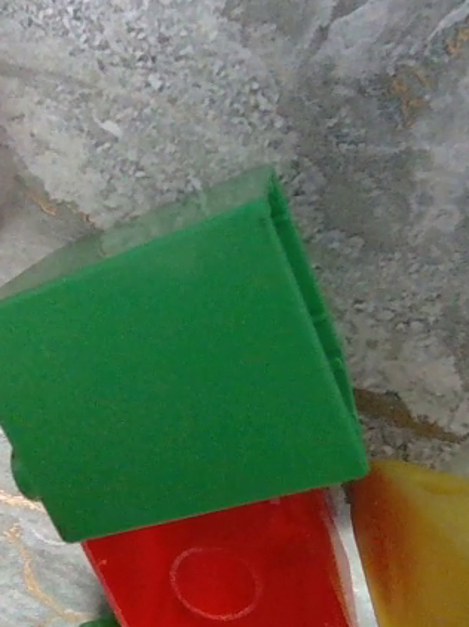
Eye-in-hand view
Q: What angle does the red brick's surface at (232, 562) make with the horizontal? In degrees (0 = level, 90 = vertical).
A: 3 deg
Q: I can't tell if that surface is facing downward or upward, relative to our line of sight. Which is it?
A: Downward
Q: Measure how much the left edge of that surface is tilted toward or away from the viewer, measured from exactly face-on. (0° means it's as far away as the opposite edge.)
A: Away from the viewer by 5 deg
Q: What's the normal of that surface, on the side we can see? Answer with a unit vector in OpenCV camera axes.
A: (-0.04, 0.37, -0.93)
